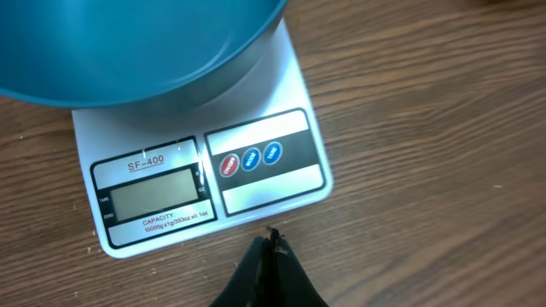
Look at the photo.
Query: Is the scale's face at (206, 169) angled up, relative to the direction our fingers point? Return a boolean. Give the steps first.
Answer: Normal (right, down, forward): x=0.06, y=-0.09, z=-0.99
Fingers: x=0.01, y=-0.44, z=0.90
Result: True
